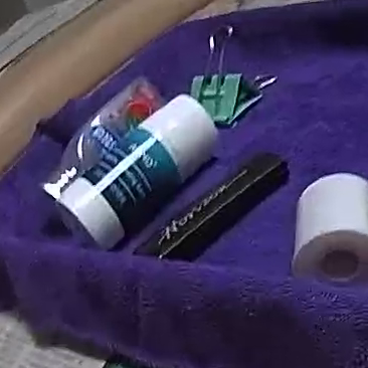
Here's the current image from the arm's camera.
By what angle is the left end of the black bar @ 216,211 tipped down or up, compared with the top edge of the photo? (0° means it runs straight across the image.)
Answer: 38° down
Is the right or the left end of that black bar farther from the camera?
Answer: Right
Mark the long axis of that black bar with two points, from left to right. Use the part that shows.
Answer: 150,266 and 285,159
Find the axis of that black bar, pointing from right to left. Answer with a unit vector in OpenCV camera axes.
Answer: x=-0.78, y=0.56, z=-0.27
